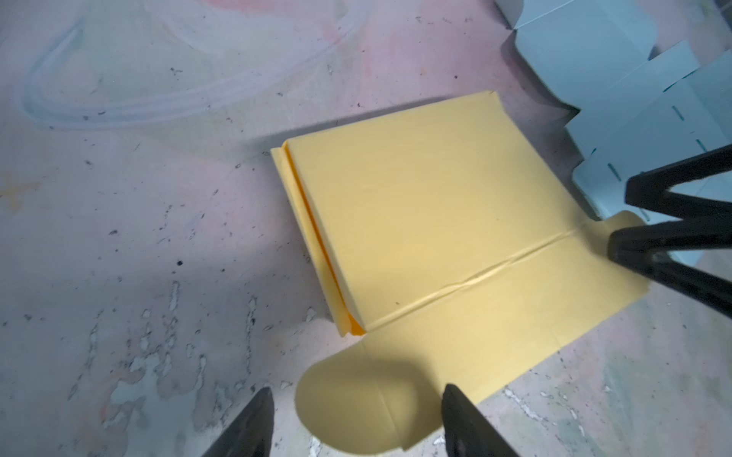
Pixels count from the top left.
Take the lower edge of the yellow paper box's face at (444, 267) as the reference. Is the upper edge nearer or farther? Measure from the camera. Farther
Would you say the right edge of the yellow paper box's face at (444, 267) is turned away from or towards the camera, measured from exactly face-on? Away
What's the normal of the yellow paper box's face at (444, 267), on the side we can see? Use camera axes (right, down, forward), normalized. x=0.14, y=-0.50, z=-0.85
